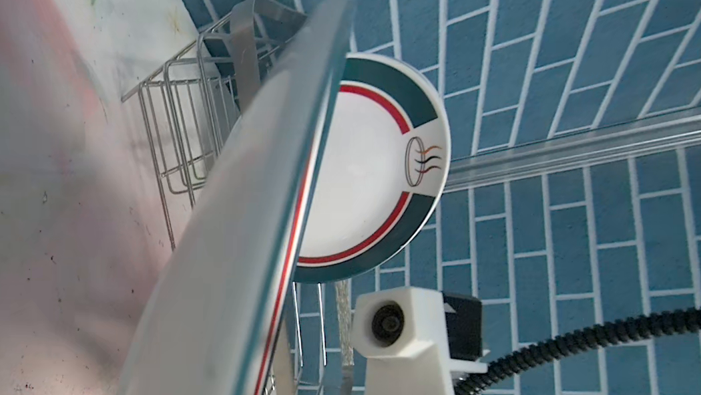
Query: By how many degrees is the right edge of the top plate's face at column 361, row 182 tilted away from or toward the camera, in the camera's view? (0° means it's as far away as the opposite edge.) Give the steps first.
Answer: Normal (right, down, forward): (0.15, 0.14, -0.98)
Result: 10 degrees away from the camera
